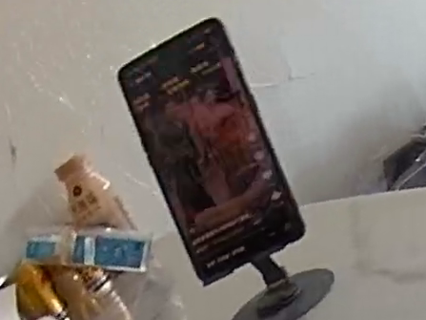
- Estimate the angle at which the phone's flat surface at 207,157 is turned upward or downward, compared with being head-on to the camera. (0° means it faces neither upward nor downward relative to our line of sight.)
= Upward by 4°.
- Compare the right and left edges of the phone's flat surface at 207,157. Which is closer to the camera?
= The right edge.
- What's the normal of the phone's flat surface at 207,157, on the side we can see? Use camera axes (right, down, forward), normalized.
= [-0.30, -0.06, -0.95]
